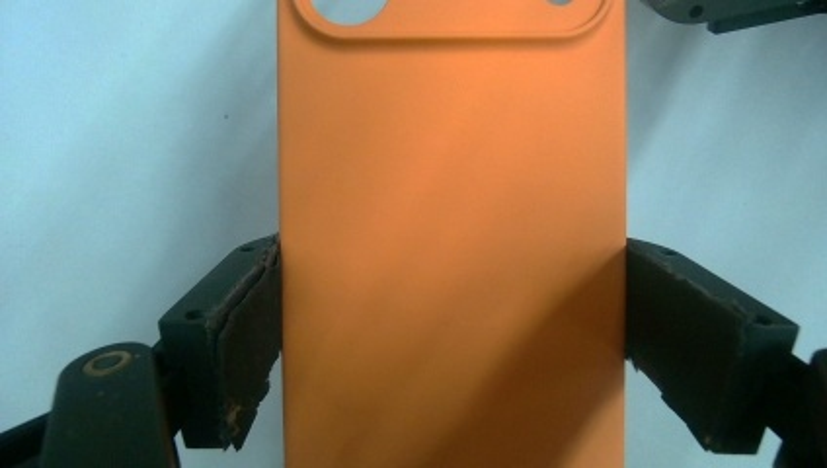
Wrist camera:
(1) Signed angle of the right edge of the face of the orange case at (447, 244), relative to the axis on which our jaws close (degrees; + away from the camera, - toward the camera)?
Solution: 1
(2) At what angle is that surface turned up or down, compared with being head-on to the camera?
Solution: 3 deg down.
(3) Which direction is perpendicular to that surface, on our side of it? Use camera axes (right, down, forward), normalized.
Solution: x=0.02, y=0.03, z=-1.00
